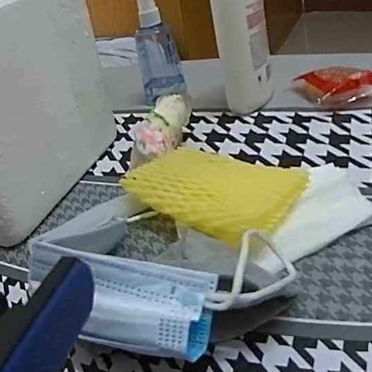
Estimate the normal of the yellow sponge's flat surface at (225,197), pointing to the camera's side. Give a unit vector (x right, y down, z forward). [-0.24, -0.77, -0.59]
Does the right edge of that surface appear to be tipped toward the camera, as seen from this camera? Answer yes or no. Yes.
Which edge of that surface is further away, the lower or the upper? Upper.
